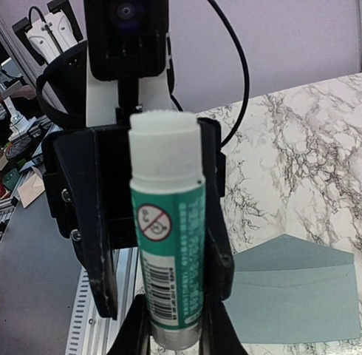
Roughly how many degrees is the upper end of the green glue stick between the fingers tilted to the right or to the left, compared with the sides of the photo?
To the left by 3°
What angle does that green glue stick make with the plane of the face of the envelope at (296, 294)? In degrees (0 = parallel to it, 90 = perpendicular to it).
59°
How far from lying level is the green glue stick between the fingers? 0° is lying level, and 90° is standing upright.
59°
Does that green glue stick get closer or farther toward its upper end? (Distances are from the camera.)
Closer
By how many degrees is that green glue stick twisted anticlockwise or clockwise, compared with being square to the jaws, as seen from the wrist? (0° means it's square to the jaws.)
Anticlockwise by 2°
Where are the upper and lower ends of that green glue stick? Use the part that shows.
(163, 110) and (175, 350)
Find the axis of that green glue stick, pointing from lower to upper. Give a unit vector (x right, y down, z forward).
(-0.03, -0.95, -0.31)
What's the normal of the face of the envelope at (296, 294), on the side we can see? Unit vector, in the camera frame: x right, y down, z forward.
(-0.32, -0.67, -0.67)
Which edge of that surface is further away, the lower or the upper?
The upper edge
